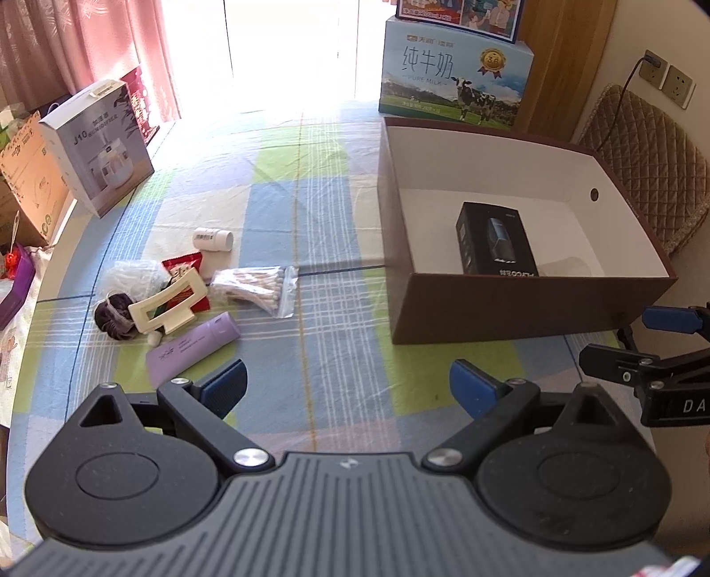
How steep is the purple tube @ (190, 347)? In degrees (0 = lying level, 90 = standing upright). 10 degrees.
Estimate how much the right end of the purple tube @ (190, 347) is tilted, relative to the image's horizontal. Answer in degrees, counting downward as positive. -30
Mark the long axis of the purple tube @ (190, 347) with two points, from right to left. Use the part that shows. (235, 321) and (146, 373)
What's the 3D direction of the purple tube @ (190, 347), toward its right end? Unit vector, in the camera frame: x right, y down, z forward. [0.86, -0.49, 0.15]
